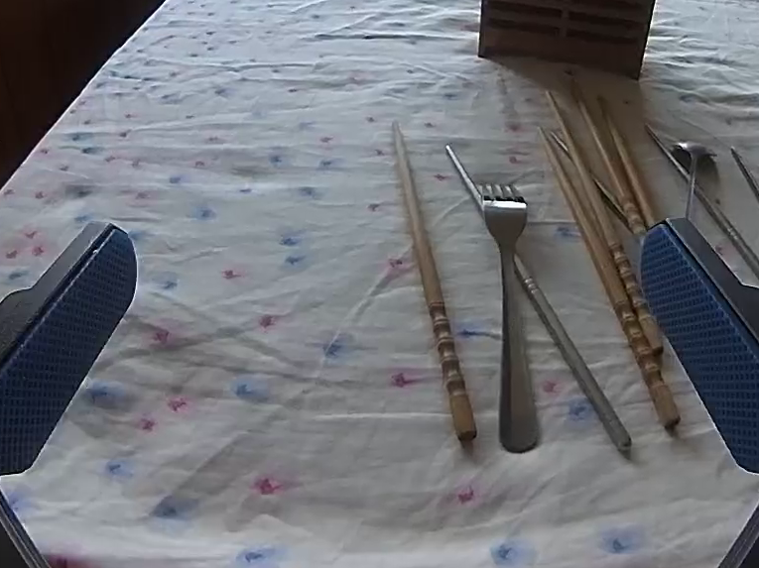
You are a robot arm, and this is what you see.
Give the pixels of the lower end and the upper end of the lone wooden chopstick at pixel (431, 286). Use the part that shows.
(469, 445) and (393, 125)
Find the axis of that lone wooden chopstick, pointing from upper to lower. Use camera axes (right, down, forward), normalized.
[0.10, 0.72, -0.69]
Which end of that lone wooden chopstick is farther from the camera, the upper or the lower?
Upper
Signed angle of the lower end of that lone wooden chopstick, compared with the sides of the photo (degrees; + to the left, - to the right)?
-13
